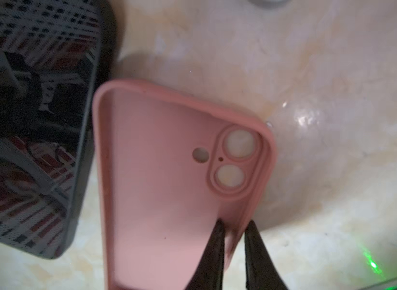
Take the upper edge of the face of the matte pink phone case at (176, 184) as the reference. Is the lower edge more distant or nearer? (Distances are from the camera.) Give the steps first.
Normal (right, down, forward): x=-0.22, y=0.41, z=-0.88
Result: more distant
